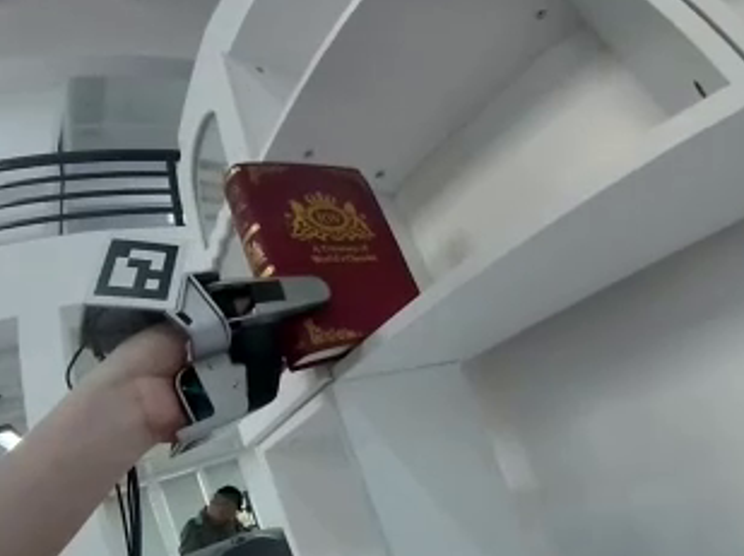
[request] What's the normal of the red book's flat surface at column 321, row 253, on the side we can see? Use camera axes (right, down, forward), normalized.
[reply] x=0.42, y=-0.56, z=-0.72
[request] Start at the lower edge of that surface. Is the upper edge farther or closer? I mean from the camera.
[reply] Farther.
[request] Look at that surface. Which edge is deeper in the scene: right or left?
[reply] Right.
